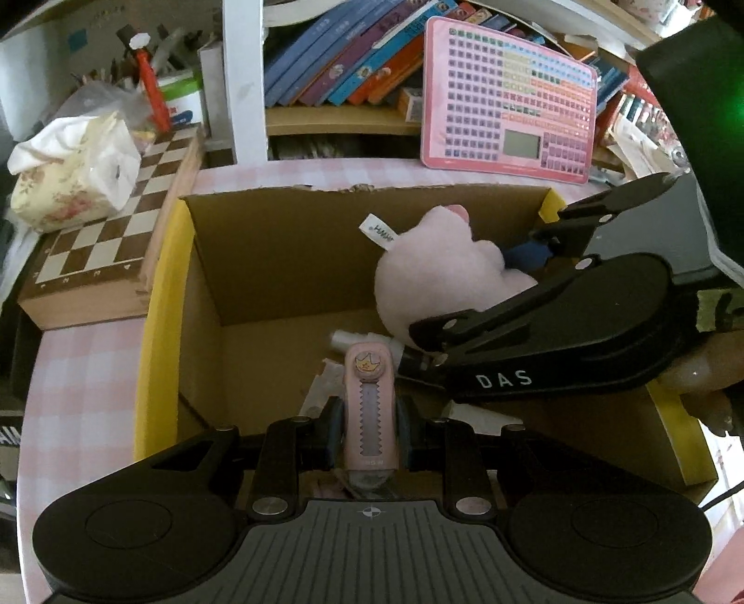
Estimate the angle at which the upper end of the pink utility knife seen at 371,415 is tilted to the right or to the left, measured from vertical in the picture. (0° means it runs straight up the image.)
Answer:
0 deg
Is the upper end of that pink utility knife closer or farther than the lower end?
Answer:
farther
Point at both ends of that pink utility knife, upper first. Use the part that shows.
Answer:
371,340 and 371,489
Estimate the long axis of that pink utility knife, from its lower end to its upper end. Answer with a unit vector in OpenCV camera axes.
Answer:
[0.00, -0.85, 0.52]
